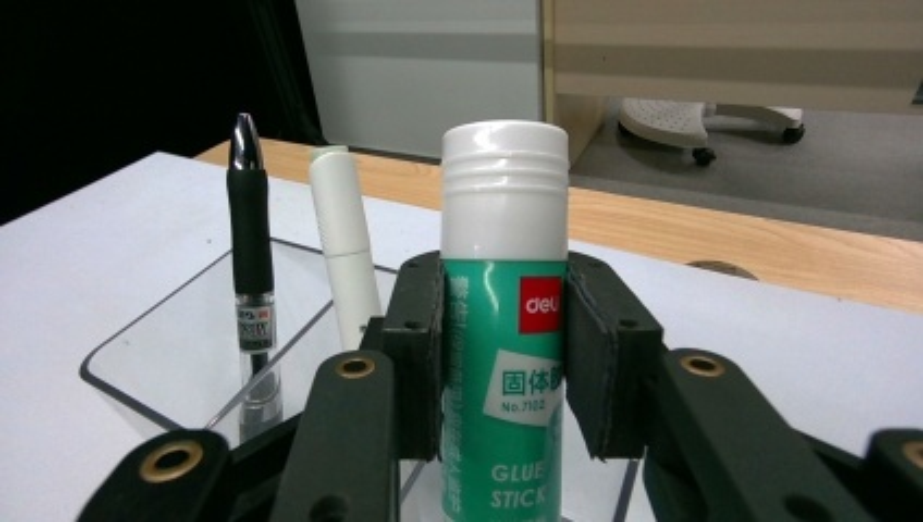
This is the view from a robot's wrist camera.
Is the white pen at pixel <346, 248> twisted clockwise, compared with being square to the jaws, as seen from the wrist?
no

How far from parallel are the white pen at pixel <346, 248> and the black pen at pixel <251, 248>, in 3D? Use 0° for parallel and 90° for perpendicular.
13 degrees

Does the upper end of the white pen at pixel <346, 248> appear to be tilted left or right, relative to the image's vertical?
left

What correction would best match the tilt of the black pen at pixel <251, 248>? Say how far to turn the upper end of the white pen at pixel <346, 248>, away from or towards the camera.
turn it 10 degrees towards the camera

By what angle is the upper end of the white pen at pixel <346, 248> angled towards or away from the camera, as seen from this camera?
1 degree towards

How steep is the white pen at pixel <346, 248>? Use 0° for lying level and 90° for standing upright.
58 degrees

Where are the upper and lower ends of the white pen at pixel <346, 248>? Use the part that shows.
<329, 147> and <362, 347>

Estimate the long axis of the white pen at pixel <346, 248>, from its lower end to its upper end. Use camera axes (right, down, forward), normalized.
[-0.14, -0.99, -0.08]

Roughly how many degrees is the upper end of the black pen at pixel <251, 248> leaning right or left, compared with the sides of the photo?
3 degrees left

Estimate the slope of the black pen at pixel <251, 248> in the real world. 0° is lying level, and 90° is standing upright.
64 degrees

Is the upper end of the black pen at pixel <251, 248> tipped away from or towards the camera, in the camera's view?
towards

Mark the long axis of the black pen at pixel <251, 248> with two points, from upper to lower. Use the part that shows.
<243, 113> and <259, 379>

